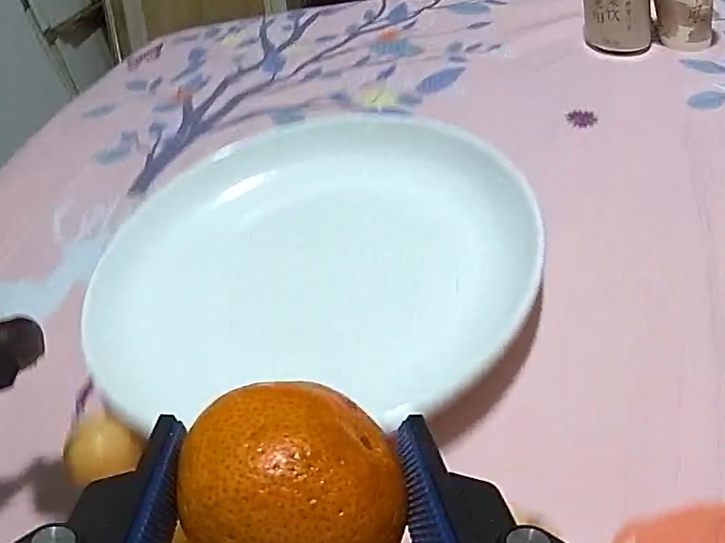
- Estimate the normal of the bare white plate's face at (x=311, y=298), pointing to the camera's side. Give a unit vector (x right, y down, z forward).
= [-0.20, -0.71, -0.68]
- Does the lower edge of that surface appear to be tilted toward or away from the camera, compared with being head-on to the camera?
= Toward
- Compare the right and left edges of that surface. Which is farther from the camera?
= Left
